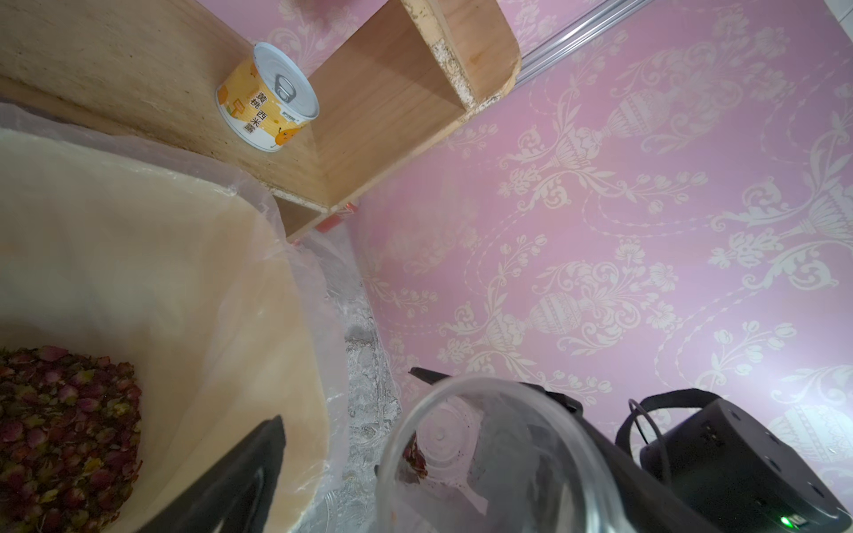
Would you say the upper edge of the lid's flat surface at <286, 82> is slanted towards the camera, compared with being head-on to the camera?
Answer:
No.
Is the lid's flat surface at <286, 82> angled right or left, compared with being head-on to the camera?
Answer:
Right.
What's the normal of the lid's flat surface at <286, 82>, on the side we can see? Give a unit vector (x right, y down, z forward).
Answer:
[0.85, -0.35, -0.39]
